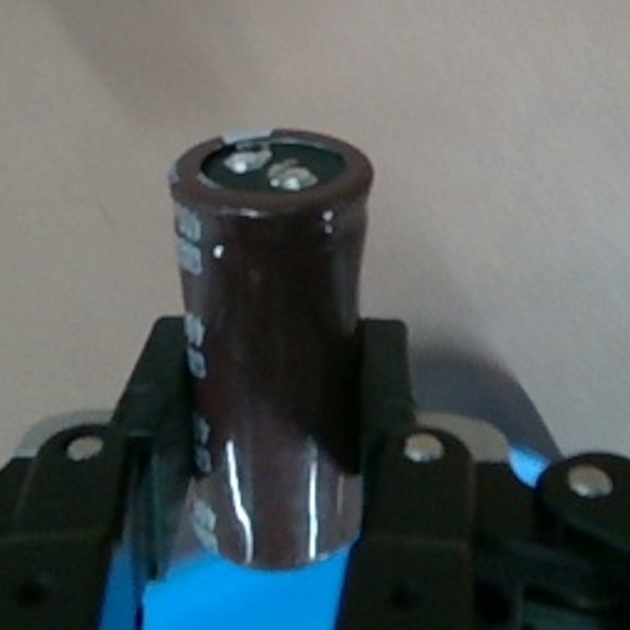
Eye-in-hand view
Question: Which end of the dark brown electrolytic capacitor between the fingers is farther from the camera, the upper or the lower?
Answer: lower

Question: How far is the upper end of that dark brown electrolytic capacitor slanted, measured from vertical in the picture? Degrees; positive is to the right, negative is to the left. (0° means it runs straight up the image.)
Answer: 1

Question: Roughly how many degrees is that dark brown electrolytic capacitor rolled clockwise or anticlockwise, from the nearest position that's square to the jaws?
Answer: clockwise by 3°

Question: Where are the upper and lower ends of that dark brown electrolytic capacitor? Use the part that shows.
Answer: 279,132 and 269,569

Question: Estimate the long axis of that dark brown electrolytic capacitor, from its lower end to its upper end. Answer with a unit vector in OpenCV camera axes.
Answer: [0.03, -0.86, -0.51]

